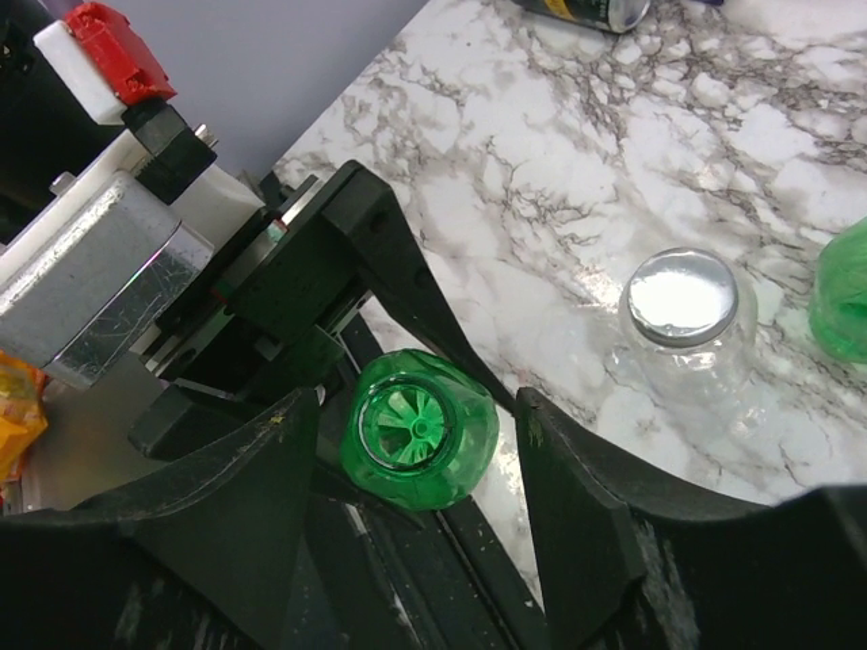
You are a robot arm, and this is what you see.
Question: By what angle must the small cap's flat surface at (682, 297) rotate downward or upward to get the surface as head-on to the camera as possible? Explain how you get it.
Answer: Normal (right, down, forward): [-0.49, -0.28, -0.82]
Result: Turn it down by 19 degrees

